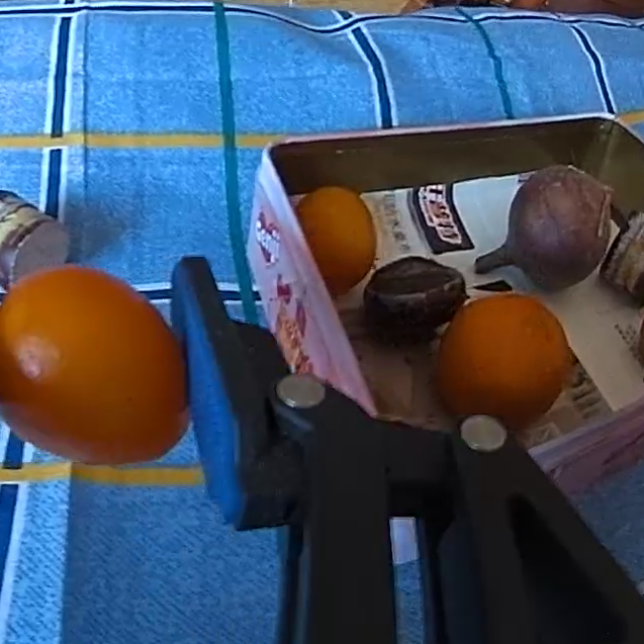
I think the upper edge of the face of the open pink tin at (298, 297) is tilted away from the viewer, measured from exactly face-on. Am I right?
no

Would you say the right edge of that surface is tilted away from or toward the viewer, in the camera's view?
toward

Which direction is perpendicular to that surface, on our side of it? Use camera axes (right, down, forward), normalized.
[-0.93, 0.08, -0.36]

